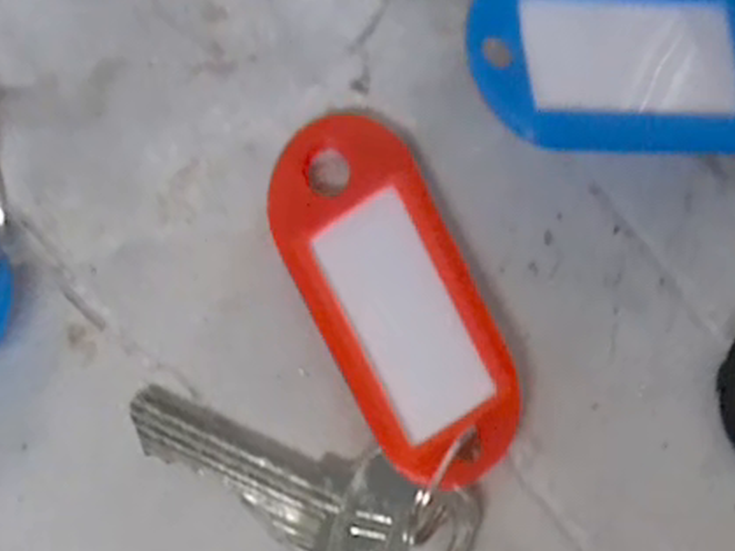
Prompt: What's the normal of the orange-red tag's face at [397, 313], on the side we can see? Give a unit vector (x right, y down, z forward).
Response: [-0.14, -0.33, -0.93]

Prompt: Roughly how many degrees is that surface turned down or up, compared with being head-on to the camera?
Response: up by 18°

